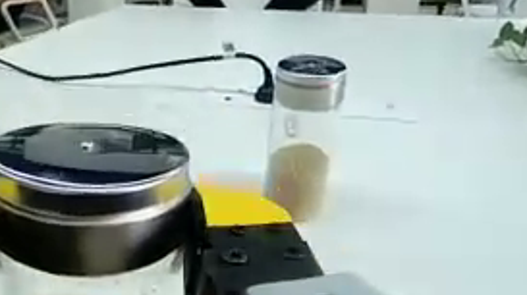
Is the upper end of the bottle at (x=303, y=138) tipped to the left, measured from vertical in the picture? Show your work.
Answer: Ends: upper (x=314, y=55); lower (x=286, y=221)
Result: no
